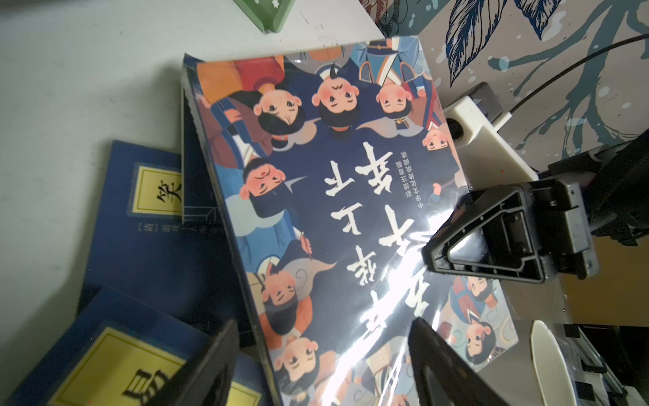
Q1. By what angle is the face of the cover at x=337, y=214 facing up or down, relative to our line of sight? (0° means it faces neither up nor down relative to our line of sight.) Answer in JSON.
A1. {"direction": "up", "degrees": 5}

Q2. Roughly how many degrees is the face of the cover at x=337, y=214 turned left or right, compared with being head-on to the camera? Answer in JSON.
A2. {"direction": "right", "degrees": 19}

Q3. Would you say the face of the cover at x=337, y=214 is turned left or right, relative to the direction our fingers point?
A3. right

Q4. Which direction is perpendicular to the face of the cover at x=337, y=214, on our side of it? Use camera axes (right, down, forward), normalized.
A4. (0.28, -0.13, -0.95)

